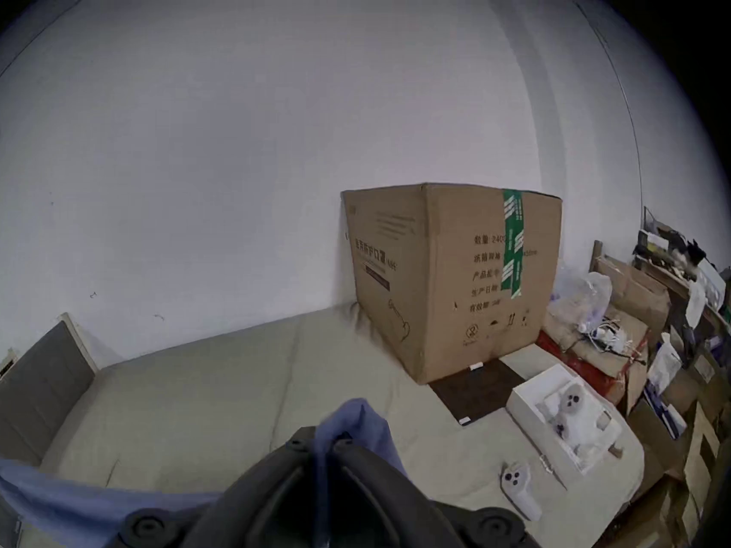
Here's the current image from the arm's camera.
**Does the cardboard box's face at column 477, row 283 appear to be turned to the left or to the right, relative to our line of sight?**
right

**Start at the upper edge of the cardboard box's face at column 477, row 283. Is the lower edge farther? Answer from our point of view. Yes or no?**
yes

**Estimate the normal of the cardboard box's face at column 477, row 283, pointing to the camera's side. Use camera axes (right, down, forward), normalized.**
[0.30, 0.28, -0.91]

